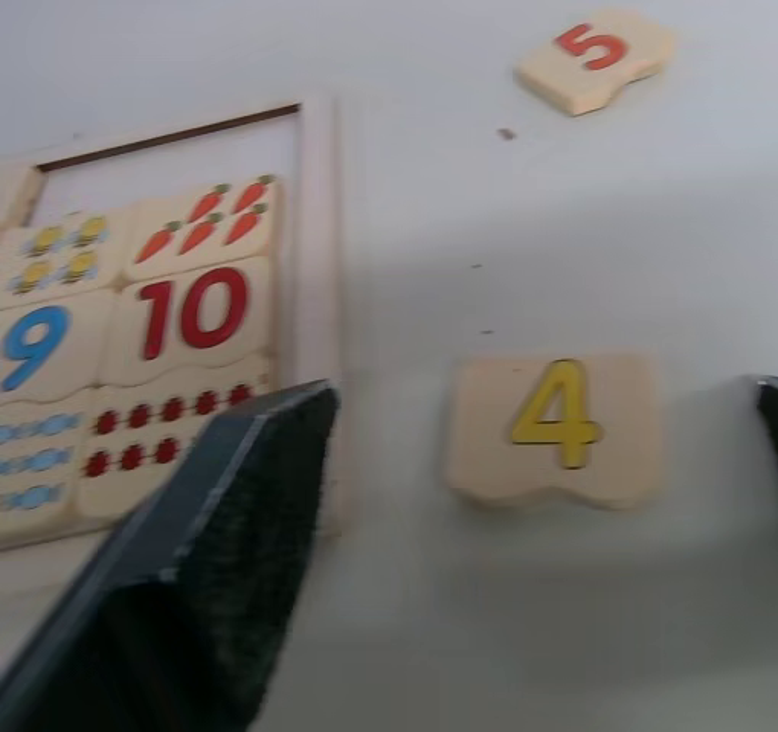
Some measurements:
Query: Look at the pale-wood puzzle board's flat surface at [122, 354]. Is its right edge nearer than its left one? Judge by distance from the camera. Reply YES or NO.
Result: YES
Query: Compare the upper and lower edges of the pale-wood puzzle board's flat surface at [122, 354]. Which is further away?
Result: upper
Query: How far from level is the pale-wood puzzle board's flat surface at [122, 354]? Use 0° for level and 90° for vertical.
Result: 1 degree
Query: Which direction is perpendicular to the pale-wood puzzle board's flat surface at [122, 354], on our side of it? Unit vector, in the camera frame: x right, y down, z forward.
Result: (-0.27, -0.51, -0.82)
